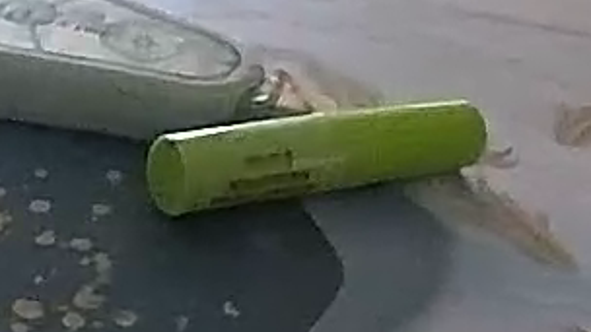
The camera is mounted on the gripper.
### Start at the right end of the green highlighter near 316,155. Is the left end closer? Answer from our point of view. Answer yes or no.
yes

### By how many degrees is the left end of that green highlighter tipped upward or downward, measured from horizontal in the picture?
8 degrees downward

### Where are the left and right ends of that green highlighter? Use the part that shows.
146,183 and 488,132

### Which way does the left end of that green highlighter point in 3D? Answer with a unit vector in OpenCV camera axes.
x=-0.82, y=0.12, z=-0.56

